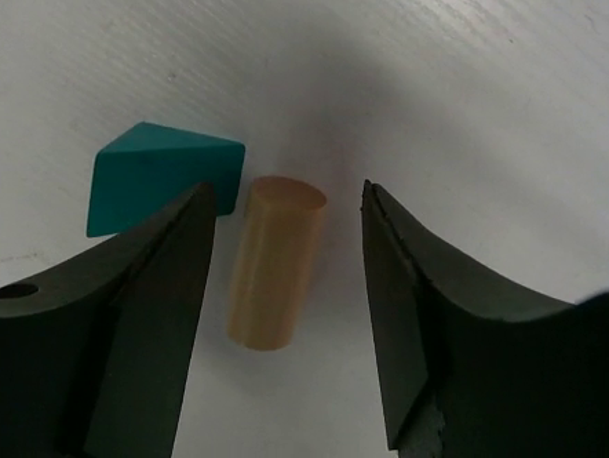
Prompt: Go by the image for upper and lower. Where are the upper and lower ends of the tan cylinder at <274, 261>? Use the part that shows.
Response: <291, 178> and <256, 349>

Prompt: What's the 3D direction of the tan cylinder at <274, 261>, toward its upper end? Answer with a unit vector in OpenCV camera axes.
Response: [0.19, -0.89, -0.42]

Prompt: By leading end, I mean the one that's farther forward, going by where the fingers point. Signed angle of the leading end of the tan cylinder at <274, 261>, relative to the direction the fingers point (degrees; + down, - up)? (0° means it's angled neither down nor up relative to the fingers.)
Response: -55

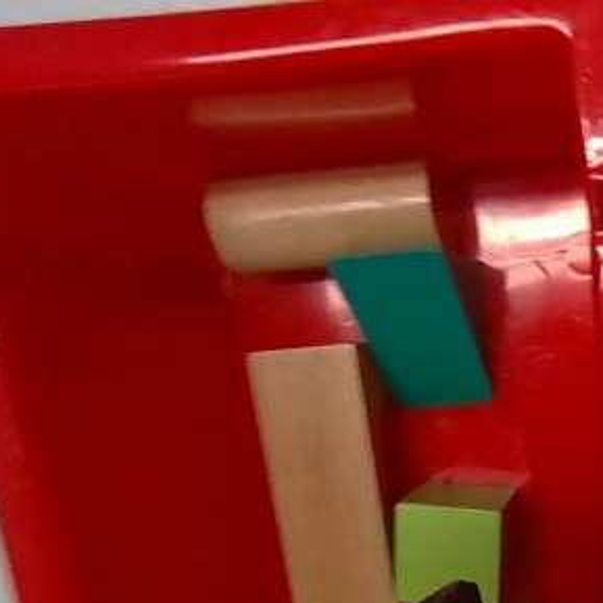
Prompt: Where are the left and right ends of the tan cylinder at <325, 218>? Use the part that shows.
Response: <211, 240> and <432, 197>

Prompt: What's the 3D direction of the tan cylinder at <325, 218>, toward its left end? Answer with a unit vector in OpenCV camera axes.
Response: [-0.89, 0.21, 0.40]

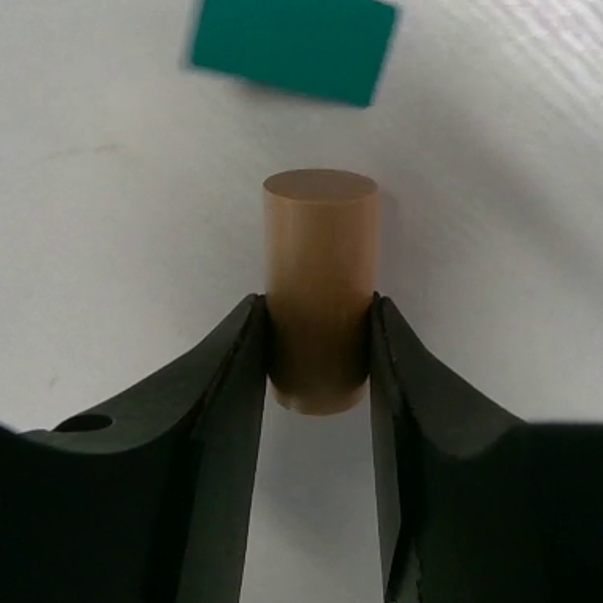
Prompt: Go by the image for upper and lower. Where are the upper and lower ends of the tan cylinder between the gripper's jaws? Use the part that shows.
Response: <323, 170> and <315, 414>

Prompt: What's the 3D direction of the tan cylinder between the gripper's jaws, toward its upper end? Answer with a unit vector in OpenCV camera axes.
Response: [0.02, -0.90, -0.43]

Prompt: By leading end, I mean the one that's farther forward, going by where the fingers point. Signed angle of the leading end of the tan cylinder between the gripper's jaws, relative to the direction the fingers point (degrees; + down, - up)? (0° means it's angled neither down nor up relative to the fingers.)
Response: -59

